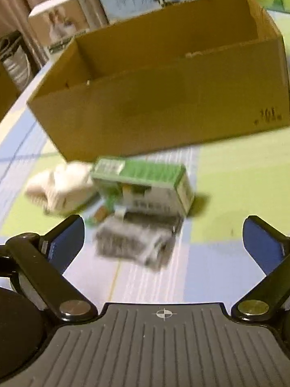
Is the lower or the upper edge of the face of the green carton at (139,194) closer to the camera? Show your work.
Normal (right, down, forward): (-0.45, 0.70, -0.55)
Result: upper
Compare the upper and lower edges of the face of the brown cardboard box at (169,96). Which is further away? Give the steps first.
Normal (right, down, forward): (-0.10, 0.80, -0.59)
Result: lower
